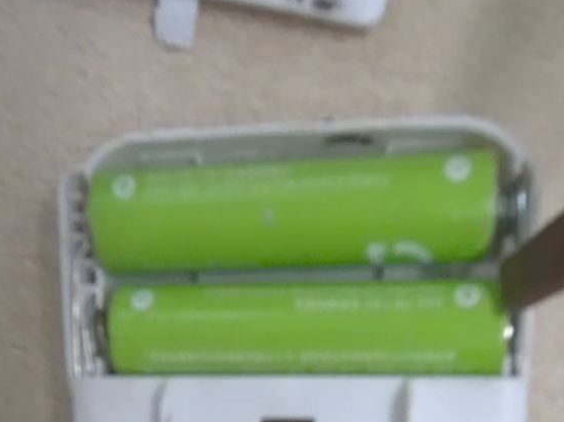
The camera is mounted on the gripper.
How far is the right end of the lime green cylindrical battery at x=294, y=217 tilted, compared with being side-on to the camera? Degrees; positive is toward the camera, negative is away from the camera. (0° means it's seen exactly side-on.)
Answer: 7
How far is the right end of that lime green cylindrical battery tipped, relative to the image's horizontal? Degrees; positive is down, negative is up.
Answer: -2
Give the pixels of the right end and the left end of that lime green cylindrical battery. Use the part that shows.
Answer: x=501, y=209 and x=90, y=225
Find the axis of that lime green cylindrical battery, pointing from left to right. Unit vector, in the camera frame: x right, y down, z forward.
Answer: (0.99, -0.04, -0.12)
